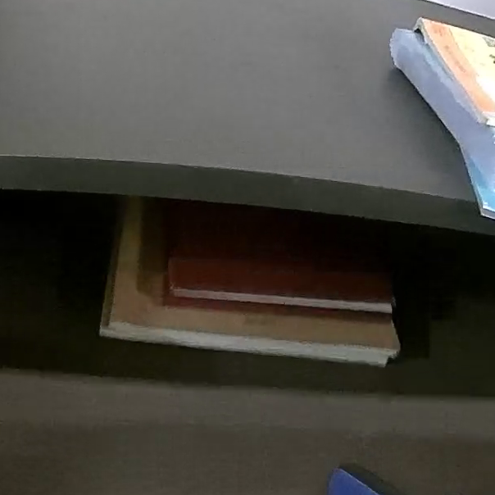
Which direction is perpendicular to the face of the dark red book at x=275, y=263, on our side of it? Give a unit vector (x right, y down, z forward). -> [0.15, -0.75, -0.65]
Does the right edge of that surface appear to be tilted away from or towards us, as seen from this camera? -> Away
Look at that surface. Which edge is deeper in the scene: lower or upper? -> Upper
